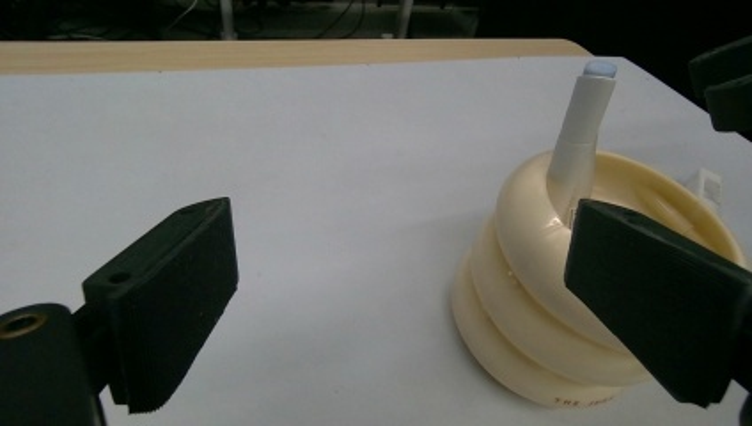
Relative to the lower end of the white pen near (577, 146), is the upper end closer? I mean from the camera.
Yes.
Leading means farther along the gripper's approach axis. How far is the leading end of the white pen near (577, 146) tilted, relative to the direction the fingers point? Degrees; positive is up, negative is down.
-70
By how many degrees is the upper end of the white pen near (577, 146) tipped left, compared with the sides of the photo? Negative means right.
-14
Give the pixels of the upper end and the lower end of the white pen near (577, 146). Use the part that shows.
(599, 60) and (558, 224)
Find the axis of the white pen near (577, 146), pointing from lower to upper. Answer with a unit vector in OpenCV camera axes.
(-0.10, -0.77, -0.63)
